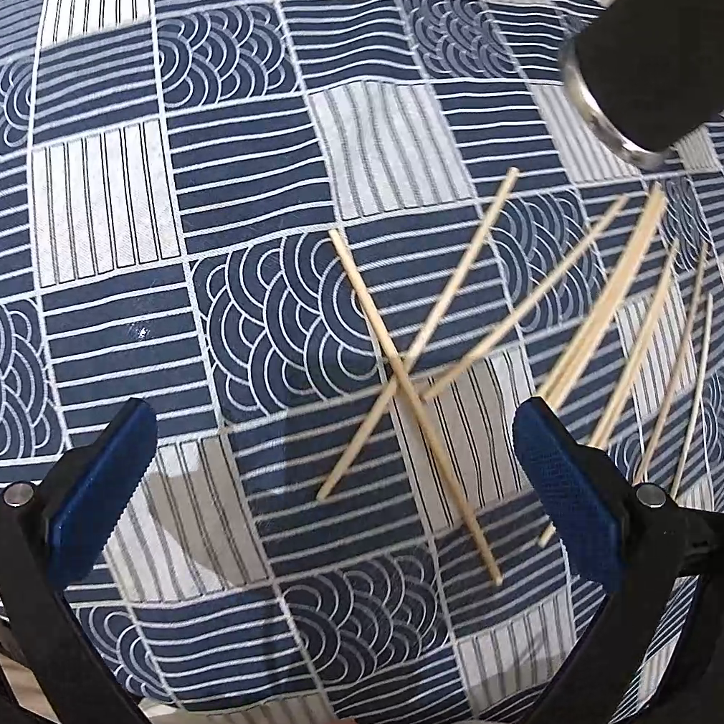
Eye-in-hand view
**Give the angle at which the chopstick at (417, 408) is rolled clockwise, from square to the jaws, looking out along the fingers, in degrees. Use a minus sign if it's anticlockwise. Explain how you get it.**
Ends: upper (331, 229); lower (499, 585)
Axis, lower to upper (right, down, forward): x=-0.43, y=-0.90, z=-0.10
Fingers: x=-0.07, y=-0.44, z=0.89
Result: -28

